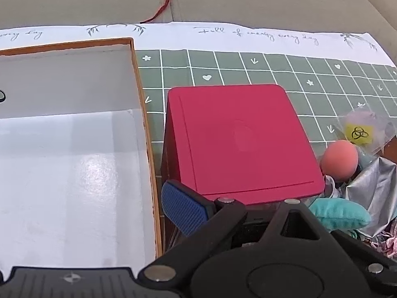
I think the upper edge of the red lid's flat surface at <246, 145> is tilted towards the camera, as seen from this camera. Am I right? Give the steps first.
Normal (right, down, forward): (0.16, -0.60, -0.79)
Result: No.
